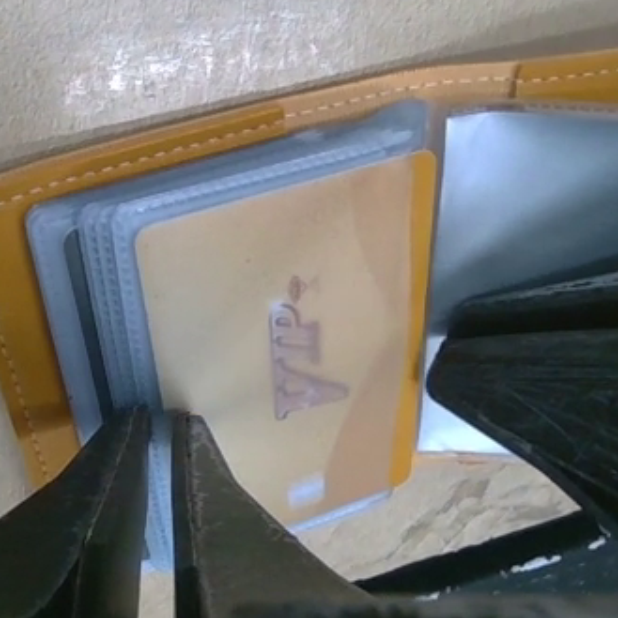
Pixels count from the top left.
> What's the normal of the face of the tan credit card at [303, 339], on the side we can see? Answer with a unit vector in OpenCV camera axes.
[0.43, 0.54, -0.72]
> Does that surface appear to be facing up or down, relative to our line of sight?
Down.
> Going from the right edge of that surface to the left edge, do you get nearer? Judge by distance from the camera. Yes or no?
Yes.
